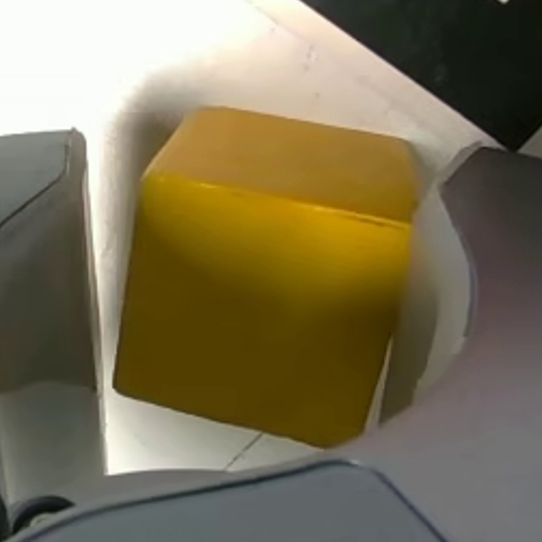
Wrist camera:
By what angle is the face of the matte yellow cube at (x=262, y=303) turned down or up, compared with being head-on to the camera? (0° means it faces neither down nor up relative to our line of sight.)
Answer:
24° down.
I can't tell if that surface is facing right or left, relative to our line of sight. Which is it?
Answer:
Left.
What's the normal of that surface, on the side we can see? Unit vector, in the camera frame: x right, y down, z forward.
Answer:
[-0.12, 0.37, -0.92]
